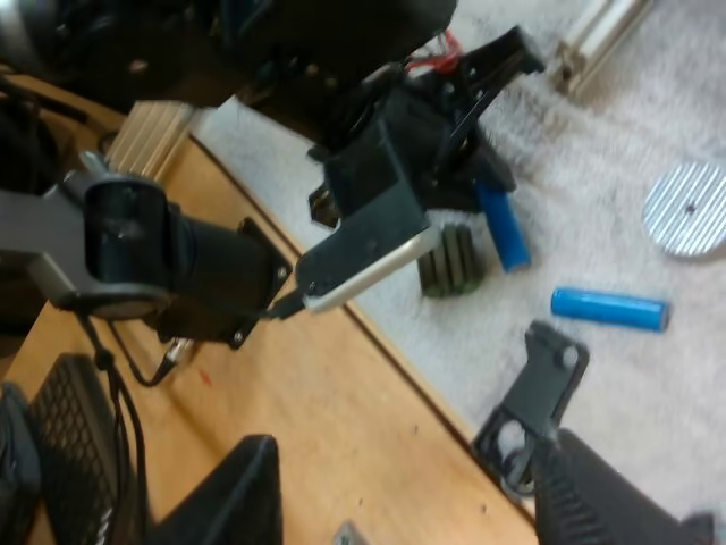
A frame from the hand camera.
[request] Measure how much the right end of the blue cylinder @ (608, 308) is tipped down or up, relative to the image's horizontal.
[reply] 10° down.
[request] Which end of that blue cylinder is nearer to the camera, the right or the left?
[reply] Right.
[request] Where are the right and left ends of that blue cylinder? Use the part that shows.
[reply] (668, 318) and (551, 298)
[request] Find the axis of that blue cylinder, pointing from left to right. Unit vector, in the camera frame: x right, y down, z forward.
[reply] x=0.77, y=0.14, z=-0.62
